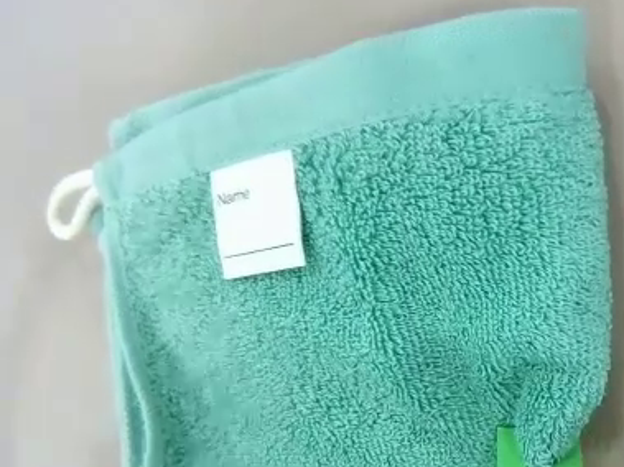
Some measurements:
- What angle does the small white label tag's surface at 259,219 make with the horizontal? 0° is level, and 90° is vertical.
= 4 degrees
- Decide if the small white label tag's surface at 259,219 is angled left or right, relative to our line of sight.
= Left
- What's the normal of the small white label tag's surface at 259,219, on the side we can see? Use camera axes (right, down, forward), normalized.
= (-0.51, 0.02, -0.86)
